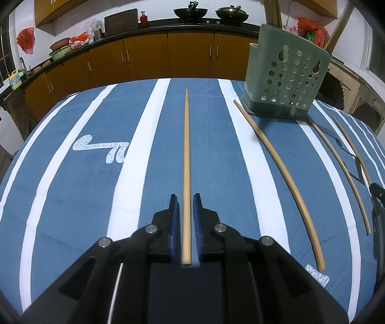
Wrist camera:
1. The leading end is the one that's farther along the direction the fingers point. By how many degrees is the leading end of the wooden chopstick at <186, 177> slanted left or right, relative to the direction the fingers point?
Right by 1 degree.
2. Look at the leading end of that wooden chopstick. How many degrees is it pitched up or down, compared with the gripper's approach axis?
Up by 35 degrees.
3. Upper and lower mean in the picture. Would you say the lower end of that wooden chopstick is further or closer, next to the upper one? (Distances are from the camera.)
Closer.
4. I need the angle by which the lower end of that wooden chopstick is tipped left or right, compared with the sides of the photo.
0 degrees.
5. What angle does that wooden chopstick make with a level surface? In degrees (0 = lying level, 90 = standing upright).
2 degrees.
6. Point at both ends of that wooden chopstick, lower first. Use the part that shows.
<186, 265> and <186, 89>
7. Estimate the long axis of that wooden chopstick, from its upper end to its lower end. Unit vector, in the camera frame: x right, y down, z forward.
[0.02, 0.76, -0.64]
